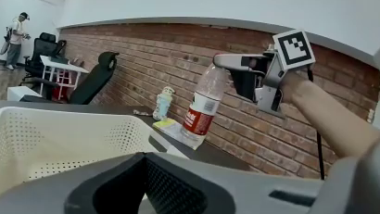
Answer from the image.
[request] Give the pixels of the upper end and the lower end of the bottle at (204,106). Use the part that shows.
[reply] (218,66) and (187,145)
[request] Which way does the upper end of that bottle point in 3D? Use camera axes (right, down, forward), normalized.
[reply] x=0.35, y=-0.91, z=-0.23
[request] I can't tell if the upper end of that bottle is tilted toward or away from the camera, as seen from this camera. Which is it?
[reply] toward
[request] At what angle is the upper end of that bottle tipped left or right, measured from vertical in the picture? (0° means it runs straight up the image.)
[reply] 21° right
